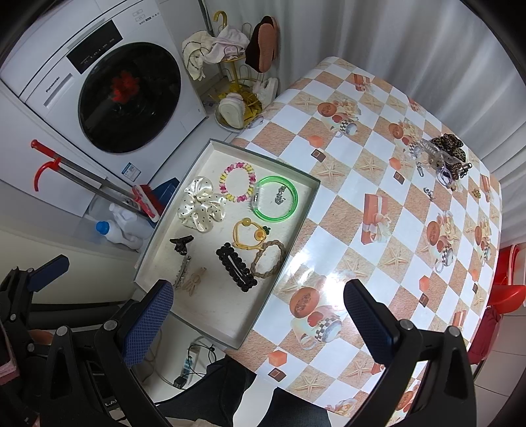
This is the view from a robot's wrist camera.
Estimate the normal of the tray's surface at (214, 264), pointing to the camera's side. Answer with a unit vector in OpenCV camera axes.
x=-0.05, y=-0.27, z=-0.96
